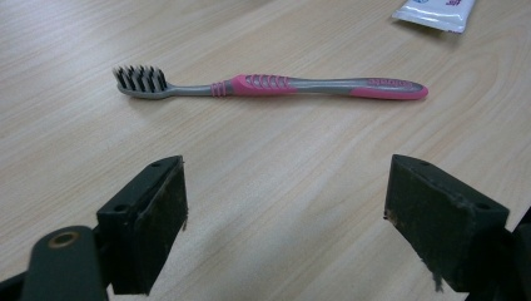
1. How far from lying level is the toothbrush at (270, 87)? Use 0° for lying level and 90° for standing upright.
1°
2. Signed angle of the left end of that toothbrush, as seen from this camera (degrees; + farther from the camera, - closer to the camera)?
0
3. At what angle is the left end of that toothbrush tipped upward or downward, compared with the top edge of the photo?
0°
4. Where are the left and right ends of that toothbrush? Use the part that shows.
(115, 88) and (428, 87)
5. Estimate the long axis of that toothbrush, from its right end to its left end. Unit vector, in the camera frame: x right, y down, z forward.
x=-1.00, y=0.00, z=0.02
